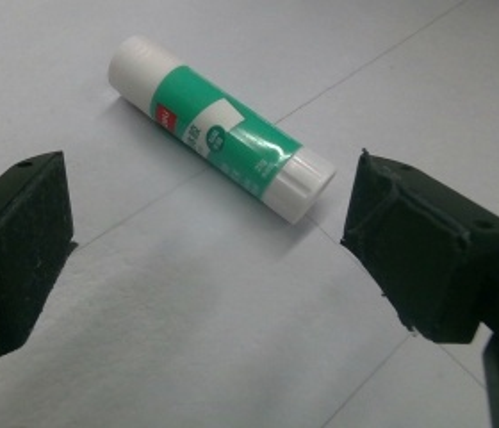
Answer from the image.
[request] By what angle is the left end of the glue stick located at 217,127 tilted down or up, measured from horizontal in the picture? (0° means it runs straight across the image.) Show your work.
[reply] Ends: left 115,54; right 315,198
Result: Up by 36°
